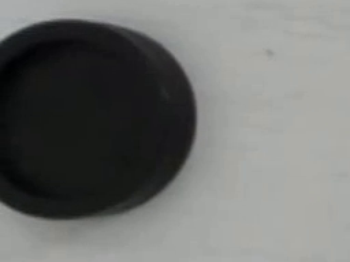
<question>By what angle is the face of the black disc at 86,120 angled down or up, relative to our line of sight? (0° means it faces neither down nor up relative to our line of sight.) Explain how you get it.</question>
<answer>Normal (right, down, forward): x=-0.54, y=-0.03, z=-0.84
Result: up by 3 degrees</answer>
